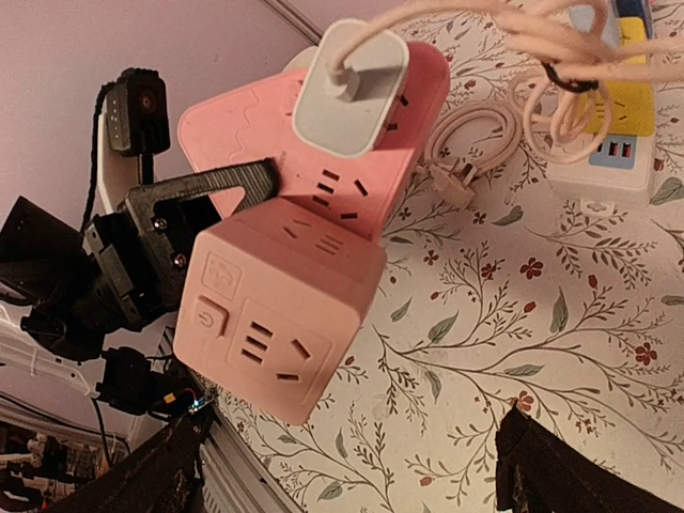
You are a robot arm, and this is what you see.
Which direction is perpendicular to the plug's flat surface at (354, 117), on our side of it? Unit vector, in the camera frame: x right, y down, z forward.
(-0.16, 0.35, -0.92)
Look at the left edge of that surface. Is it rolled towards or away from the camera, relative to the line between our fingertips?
away
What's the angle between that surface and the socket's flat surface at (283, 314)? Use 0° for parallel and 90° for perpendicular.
3°
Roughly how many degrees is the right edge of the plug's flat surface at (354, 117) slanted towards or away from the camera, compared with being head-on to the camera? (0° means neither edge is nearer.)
towards by 7°
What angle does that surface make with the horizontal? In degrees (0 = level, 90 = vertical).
56°
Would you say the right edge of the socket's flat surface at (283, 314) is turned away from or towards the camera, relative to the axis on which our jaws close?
towards
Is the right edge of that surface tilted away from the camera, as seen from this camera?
no
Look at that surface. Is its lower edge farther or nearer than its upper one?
farther
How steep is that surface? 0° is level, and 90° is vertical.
53°
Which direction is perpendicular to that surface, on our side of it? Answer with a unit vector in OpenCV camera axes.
(-0.20, 0.31, -0.93)
